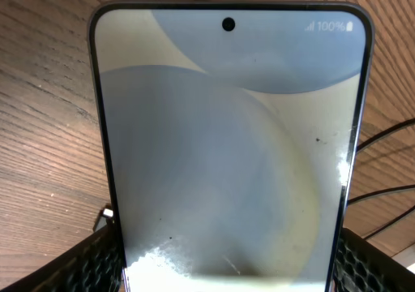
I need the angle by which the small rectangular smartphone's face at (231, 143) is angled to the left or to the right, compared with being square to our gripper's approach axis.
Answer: left by 1°
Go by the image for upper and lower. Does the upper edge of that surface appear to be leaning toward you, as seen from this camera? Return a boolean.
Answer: true
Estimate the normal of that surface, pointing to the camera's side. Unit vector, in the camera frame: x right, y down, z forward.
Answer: [-0.11, 0.32, -0.94]
